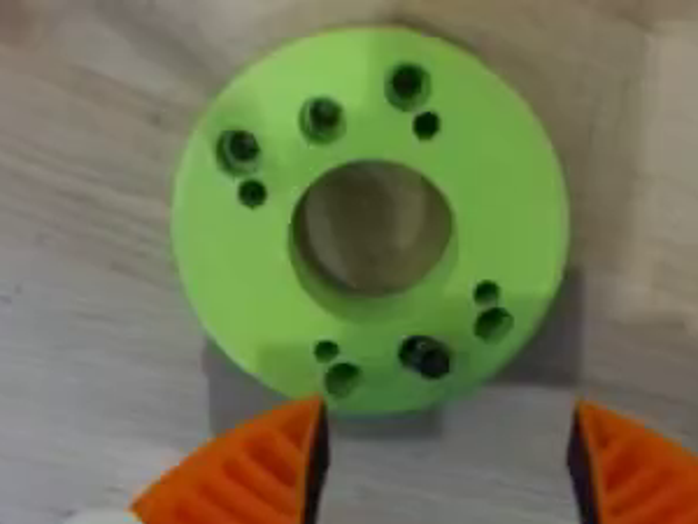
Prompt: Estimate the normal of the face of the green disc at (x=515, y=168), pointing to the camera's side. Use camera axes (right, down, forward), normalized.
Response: [0.00, 0.28, -0.96]

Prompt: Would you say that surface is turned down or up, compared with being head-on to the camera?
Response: down

